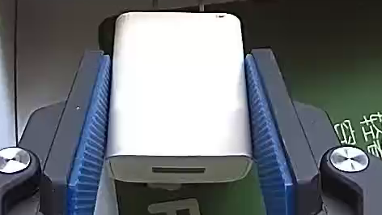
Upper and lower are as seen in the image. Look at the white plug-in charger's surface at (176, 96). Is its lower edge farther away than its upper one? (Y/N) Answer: N
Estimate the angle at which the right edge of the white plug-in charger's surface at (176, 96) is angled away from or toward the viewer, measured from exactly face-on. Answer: 3° away
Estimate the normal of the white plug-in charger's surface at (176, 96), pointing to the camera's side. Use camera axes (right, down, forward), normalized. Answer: (0.08, -0.35, -0.93)
